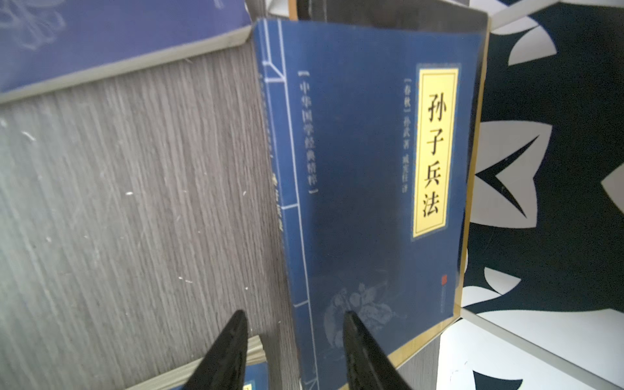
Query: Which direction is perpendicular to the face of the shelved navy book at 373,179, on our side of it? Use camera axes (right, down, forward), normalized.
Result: [0.47, 0.18, -0.86]
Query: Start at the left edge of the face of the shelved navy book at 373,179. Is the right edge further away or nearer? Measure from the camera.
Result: further away
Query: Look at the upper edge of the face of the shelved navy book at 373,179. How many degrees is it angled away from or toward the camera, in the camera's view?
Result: toward by 11°
